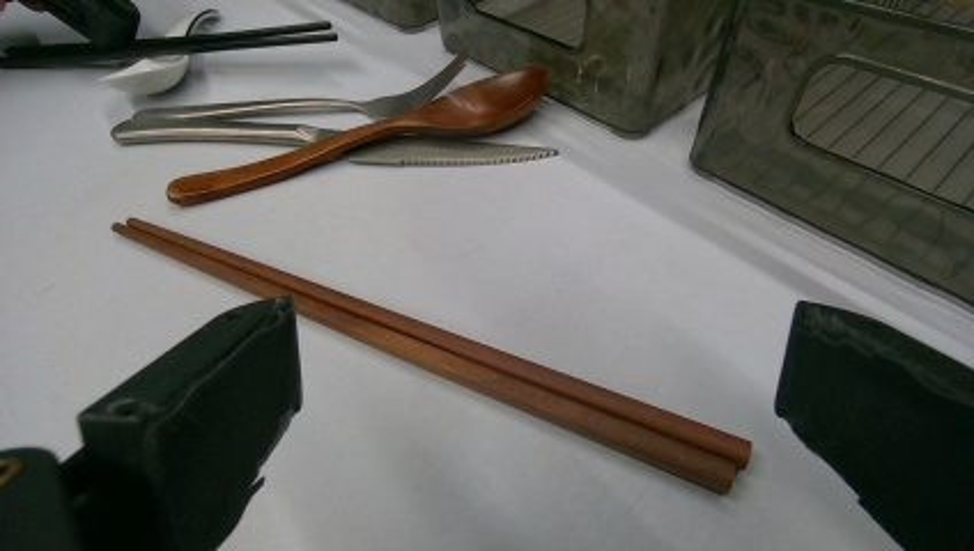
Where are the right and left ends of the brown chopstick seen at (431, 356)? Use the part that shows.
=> (732, 482) and (116, 222)
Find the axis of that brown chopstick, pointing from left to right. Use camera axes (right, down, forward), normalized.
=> [0.89, 0.30, -0.35]
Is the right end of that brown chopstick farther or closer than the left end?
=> closer
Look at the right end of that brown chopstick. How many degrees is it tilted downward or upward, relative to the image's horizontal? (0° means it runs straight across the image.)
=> downward by 23°
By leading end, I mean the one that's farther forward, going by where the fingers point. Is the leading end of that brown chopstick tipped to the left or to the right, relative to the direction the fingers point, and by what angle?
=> to the left by 64°
